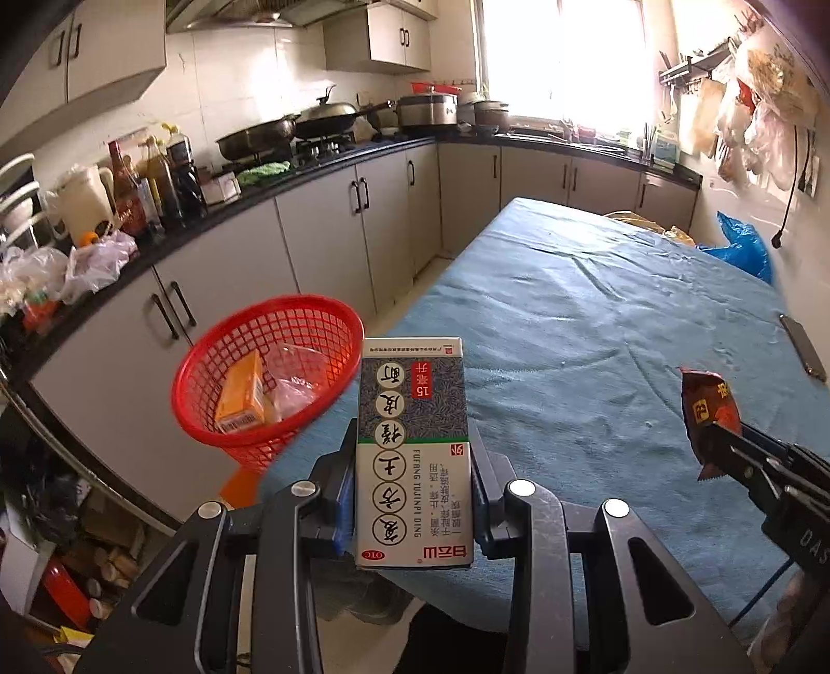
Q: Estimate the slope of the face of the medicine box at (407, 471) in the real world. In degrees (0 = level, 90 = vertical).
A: 22 degrees
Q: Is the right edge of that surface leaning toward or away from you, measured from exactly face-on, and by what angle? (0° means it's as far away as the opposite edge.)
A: 2 degrees toward
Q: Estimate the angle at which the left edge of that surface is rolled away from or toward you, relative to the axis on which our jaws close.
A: 2 degrees away
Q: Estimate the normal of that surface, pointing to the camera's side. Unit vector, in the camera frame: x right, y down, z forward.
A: x=-0.02, y=-0.47, z=-0.88
